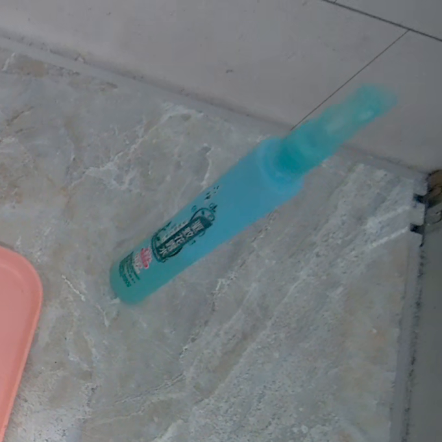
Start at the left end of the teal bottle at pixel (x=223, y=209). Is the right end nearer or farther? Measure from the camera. nearer
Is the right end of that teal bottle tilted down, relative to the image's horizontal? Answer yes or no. no
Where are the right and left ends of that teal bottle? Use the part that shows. (x=384, y=86) and (x=114, y=292)
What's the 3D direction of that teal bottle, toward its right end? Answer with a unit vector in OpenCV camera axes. (0.64, -0.49, -0.59)
